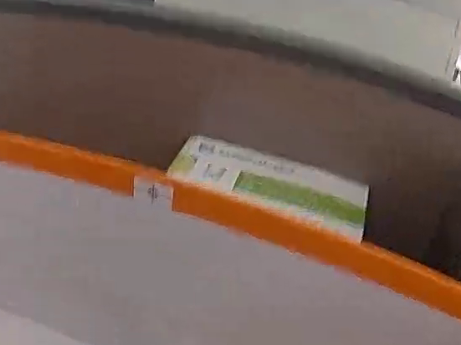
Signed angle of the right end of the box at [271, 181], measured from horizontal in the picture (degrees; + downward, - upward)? 18
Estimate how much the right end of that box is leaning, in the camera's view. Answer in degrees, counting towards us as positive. 7
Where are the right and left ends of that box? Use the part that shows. [368, 215] and [173, 151]
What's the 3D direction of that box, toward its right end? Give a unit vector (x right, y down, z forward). [0.94, 0.28, -0.18]
